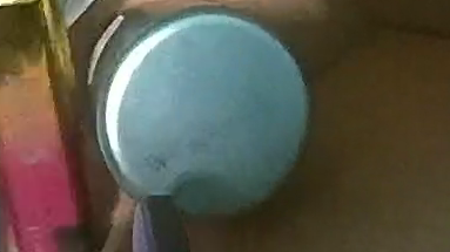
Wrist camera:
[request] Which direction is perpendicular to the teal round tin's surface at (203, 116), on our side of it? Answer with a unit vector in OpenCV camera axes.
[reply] x=0.20, y=0.17, z=-0.96
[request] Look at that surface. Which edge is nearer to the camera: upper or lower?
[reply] Upper
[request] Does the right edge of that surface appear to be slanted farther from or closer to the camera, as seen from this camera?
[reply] Farther
